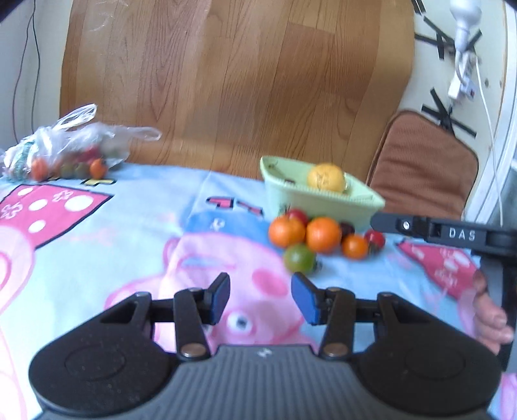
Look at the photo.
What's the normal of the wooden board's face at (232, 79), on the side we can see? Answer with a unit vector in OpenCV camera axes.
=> (-0.02, 0.51, -0.86)
